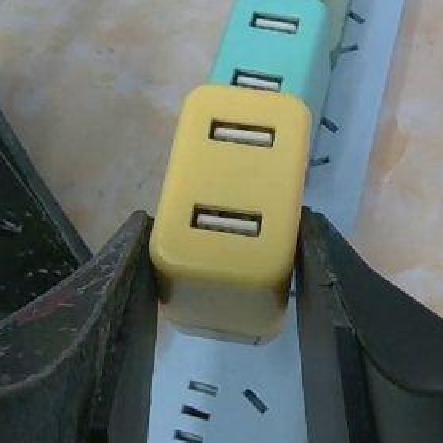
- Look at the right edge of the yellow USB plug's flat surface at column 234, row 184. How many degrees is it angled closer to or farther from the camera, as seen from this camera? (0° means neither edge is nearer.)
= 0 degrees
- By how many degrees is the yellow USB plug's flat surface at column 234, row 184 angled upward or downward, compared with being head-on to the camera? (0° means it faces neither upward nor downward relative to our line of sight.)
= Up by 22 degrees
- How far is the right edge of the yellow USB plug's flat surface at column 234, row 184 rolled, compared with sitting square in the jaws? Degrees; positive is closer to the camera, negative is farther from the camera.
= -1
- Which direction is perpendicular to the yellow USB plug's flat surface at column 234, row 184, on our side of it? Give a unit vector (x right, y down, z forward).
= x=-0.02, y=-0.32, z=-0.95
